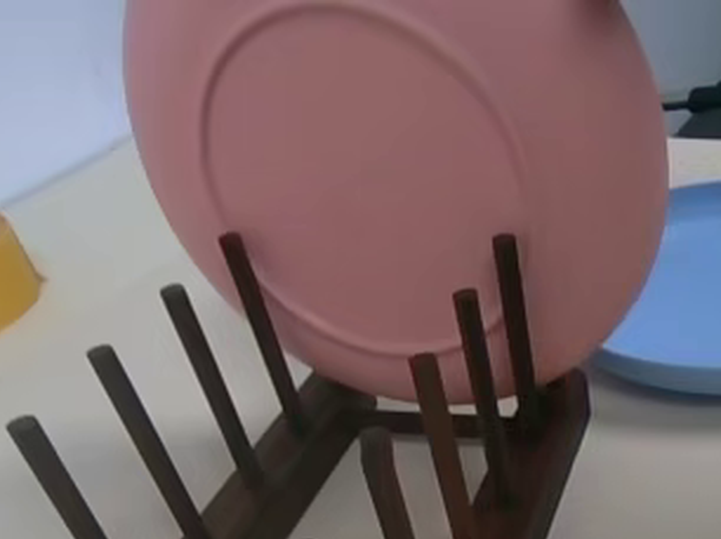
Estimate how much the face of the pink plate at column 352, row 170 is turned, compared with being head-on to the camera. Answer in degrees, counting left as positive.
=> 22
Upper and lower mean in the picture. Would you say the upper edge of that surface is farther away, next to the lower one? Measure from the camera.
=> no
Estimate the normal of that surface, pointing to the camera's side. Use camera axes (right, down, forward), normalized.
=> (-0.35, 0.42, -0.84)
